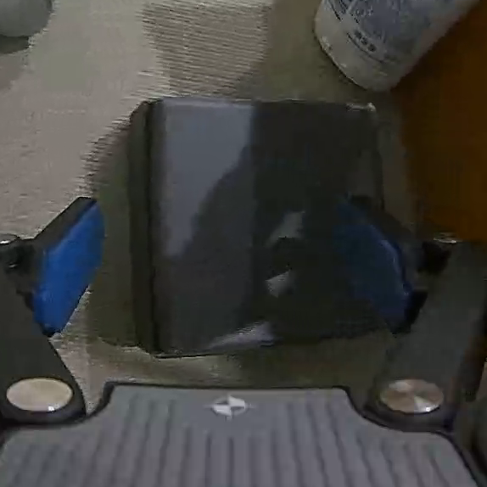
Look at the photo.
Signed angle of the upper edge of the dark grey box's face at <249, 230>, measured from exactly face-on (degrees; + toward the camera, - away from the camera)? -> -2
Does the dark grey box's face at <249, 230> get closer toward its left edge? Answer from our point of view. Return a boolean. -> True
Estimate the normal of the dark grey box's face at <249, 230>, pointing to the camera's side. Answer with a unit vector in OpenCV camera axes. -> [0.35, -0.01, -0.94]
